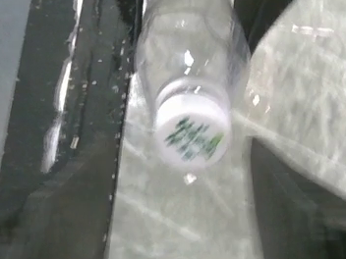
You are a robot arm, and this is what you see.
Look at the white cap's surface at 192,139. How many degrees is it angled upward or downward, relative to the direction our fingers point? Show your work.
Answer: Normal (right, down, forward): x=0.00, y=0.59, z=-0.81
Fingers: x=0.04, y=-0.82, z=0.58
Result: Up by 18°
